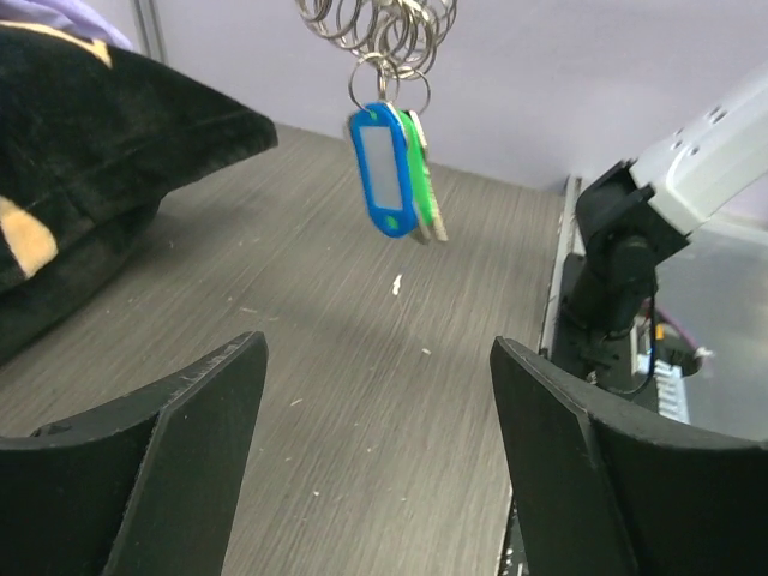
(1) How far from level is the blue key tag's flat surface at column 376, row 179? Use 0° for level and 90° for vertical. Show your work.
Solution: Normal (right, down, forward): (-0.39, 0.47, -0.79)
Up: (0.08, -0.74, -0.67)
Result: 81°.
